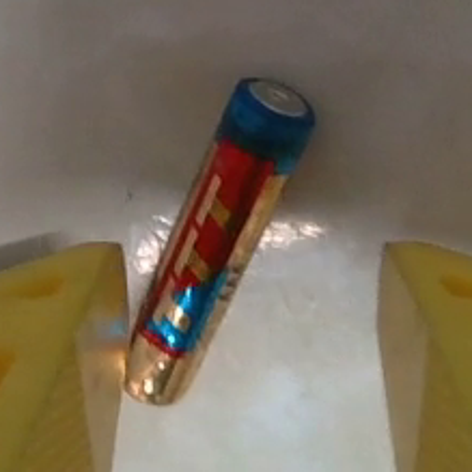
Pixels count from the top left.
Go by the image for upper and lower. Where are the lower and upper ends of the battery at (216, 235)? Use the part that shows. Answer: (144, 402) and (281, 84)
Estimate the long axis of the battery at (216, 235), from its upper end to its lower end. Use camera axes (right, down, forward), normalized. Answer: x=-0.35, y=0.77, z=0.54
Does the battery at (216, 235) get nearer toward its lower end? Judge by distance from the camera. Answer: No
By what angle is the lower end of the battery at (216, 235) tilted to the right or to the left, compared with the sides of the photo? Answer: Left by 23°
